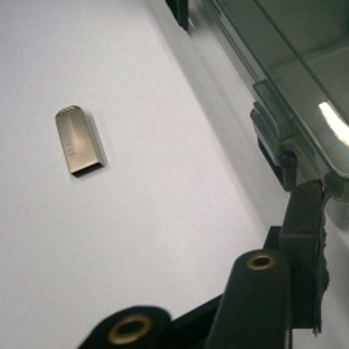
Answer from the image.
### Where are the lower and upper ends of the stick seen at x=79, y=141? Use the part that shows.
x=89, y=174 and x=68, y=106

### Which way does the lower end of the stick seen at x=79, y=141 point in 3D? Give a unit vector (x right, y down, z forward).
[0.30, 0.75, -0.59]

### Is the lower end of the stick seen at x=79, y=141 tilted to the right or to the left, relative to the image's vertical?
Right

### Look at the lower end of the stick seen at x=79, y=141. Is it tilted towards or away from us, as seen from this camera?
Towards

